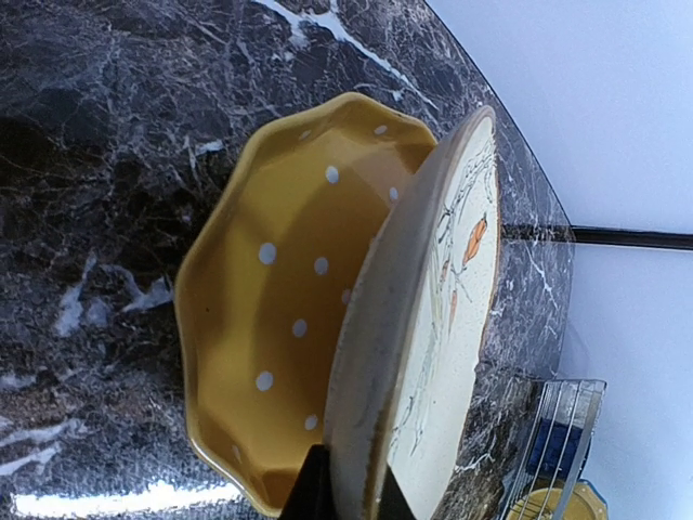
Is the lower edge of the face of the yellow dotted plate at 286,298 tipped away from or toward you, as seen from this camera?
away
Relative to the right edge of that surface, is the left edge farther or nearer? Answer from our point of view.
nearer
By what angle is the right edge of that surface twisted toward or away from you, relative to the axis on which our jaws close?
away by 46 degrees
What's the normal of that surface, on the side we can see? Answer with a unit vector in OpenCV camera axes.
x=0.73, y=0.07, z=-0.68
